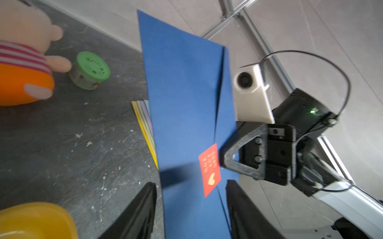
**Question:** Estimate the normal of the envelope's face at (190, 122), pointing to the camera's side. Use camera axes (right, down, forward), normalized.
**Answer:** x=0.69, y=-0.01, z=-0.73

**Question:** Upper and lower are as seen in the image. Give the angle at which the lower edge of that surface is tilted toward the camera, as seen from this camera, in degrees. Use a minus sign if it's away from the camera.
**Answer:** 0

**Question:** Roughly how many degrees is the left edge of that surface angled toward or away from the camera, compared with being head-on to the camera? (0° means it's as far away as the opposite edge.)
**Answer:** 43° toward

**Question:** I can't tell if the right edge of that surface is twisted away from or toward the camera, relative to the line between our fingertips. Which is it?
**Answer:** away

